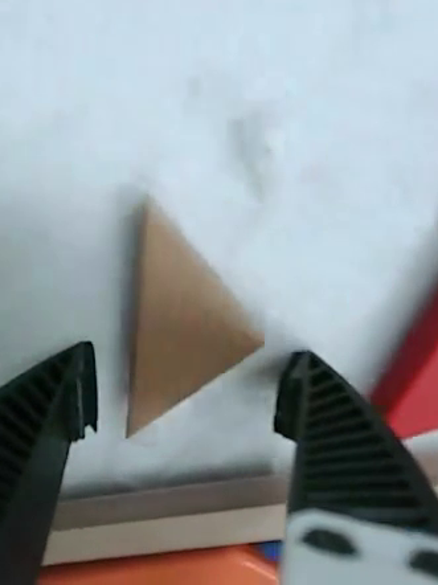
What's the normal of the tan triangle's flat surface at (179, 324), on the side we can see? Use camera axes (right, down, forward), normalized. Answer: x=0.13, y=0.42, z=-0.90
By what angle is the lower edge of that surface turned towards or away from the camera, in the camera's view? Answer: 28 degrees away.
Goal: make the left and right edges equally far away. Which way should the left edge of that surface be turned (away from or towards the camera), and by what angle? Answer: Turn it 4 degrees away from the camera.
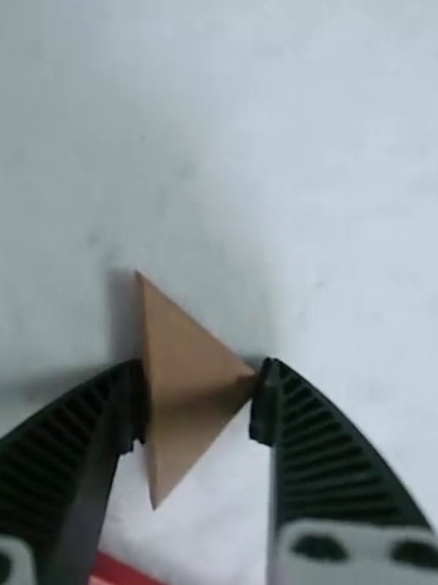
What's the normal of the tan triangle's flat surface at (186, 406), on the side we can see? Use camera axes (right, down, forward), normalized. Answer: x=0.22, y=0.19, z=-0.96
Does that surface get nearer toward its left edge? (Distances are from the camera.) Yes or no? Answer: Yes.
